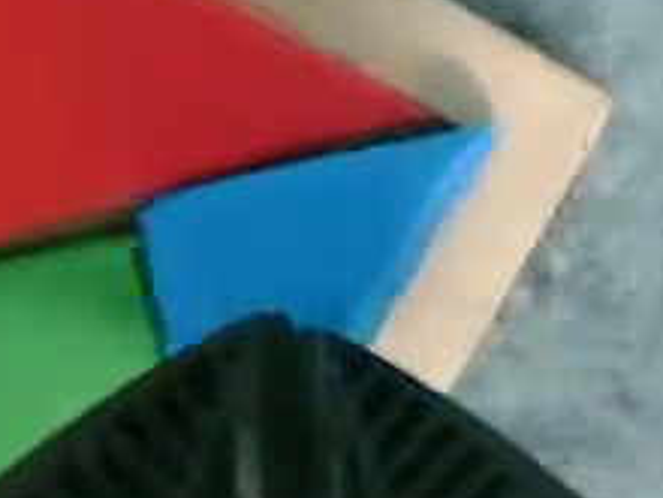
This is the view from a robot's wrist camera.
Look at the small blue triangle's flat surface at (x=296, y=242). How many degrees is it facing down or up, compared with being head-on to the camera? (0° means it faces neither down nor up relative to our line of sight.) 18° down
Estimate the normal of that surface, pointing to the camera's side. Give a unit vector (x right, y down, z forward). [0.01, 0.32, -0.95]
